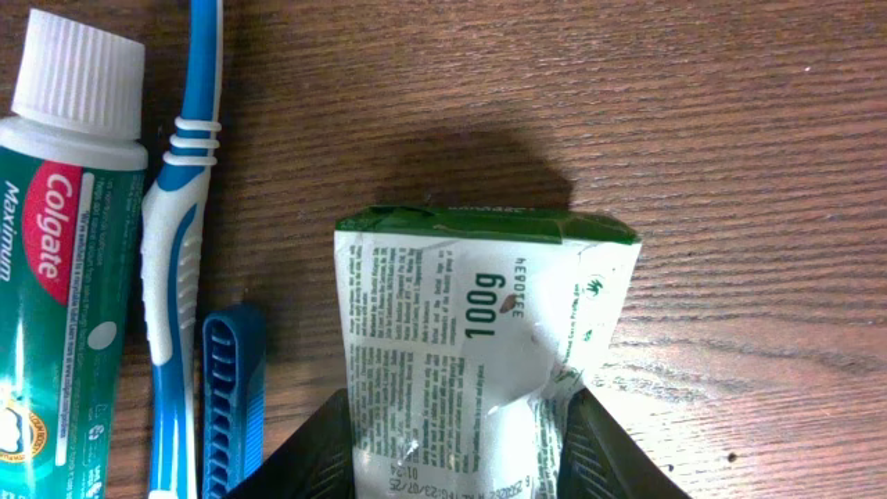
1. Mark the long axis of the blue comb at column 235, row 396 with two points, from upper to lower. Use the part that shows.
column 238, row 305 and column 231, row 496
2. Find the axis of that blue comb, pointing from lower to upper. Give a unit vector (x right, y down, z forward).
[0.14, -0.96, -0.23]
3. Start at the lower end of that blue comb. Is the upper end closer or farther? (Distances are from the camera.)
closer
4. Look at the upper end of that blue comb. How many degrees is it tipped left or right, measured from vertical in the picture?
2 deg right
